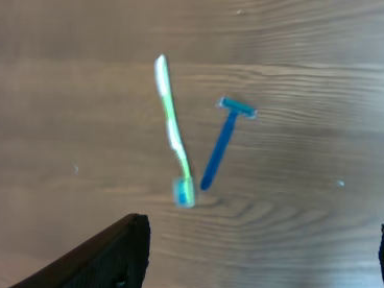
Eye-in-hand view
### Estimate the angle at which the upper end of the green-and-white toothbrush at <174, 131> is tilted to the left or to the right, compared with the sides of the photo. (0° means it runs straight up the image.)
12° left

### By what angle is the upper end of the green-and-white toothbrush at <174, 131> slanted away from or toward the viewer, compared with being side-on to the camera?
3° away

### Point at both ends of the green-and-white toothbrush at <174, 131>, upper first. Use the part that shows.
<157, 55> and <191, 207>

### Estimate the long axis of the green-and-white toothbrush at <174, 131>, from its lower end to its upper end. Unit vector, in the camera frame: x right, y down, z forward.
(-0.22, -0.98, 0.00)

